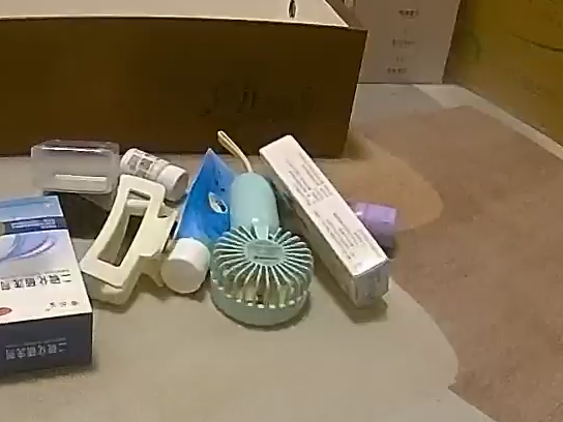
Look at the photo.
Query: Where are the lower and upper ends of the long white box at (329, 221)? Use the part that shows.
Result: (383, 305) and (274, 139)
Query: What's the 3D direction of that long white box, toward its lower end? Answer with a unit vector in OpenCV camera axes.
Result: [0.45, 0.71, -0.54]
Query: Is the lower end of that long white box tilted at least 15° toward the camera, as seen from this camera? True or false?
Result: True
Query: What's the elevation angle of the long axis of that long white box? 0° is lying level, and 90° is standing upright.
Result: 12°
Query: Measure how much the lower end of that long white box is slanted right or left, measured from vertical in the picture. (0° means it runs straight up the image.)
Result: 33° right
